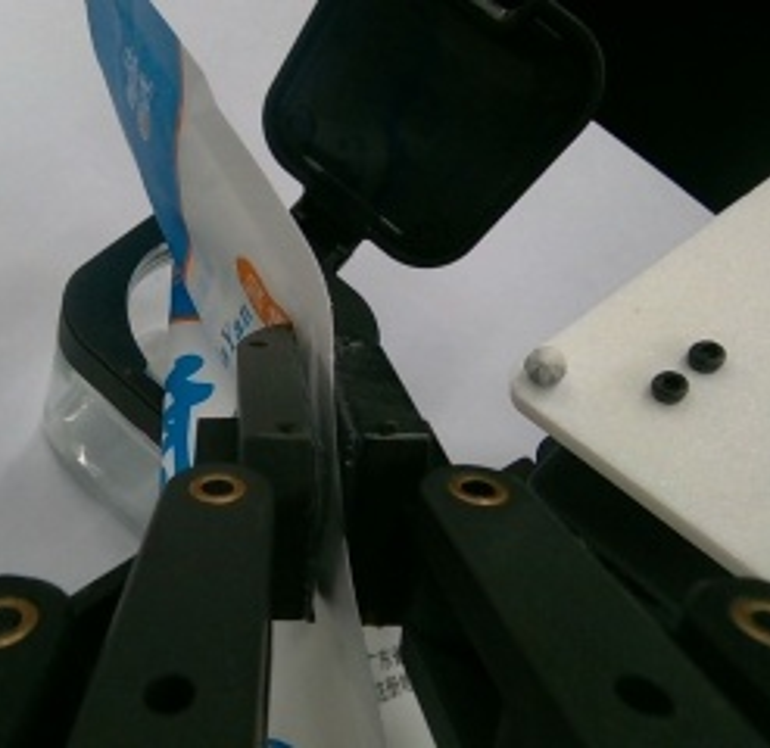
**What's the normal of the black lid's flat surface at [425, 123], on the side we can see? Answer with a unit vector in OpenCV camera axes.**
x=-0.33, y=0.47, z=-0.82

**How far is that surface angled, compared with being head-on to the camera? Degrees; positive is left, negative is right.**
16

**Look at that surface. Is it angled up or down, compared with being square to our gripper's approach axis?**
down

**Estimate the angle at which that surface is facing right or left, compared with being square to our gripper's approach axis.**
30° left

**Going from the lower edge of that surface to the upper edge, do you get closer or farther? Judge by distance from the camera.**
closer

